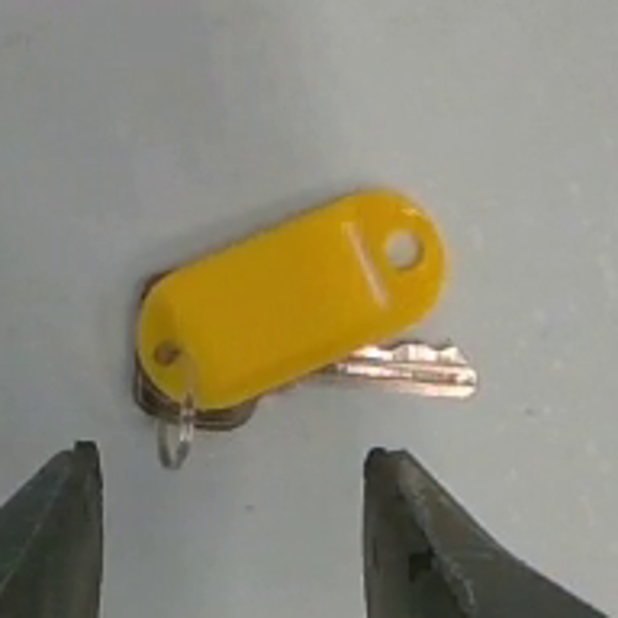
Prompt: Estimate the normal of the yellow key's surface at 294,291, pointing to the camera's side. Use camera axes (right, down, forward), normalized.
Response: x=0.12, y=-0.18, z=-0.98

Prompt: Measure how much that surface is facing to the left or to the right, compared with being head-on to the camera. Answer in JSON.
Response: {"direction": "right", "degrees": 6}

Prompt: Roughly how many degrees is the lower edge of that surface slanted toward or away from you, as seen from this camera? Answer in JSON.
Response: {"direction": "toward", "degrees": 11}

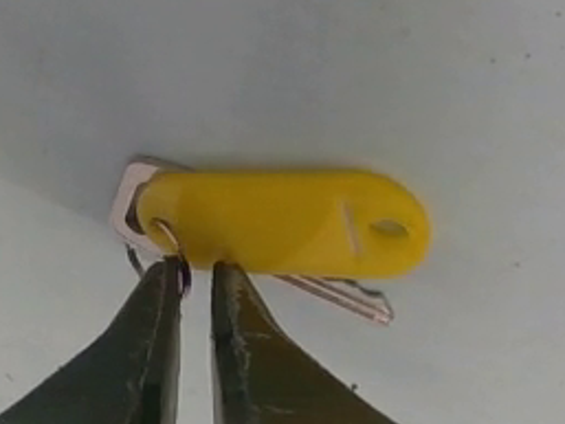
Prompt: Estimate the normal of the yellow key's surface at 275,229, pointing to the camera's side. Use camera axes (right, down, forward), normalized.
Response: x=-0.26, y=0.66, z=-0.71

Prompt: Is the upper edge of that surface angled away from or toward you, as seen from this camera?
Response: Toward

